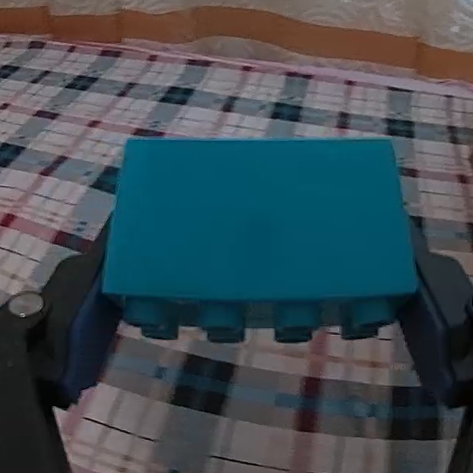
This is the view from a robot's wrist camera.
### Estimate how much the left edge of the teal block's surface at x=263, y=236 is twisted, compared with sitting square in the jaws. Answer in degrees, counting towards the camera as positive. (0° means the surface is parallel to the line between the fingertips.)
0

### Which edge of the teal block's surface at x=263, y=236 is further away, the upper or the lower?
Upper.

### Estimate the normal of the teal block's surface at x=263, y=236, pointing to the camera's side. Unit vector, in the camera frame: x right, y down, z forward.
[-0.02, -0.38, -0.92]

